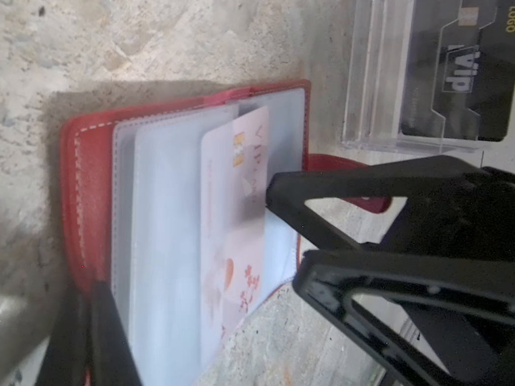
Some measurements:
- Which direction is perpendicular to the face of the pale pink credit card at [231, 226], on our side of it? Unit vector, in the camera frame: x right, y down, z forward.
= [0.89, 0.23, -0.40]
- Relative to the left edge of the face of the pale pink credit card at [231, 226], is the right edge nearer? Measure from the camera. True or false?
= false
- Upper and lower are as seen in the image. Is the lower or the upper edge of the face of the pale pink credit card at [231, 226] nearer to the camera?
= the upper edge
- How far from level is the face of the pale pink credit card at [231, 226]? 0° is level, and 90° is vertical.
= 0 degrees
